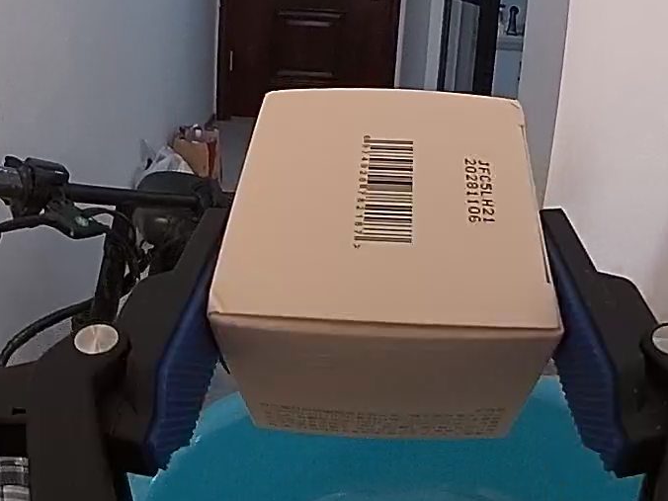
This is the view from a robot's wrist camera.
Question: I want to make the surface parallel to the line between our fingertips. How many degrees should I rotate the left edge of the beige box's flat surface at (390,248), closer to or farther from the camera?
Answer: turn it 1° farther from the camera

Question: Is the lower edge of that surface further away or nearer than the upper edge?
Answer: nearer

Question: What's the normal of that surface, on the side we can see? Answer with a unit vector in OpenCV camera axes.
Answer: (-0.03, -0.54, -0.84)

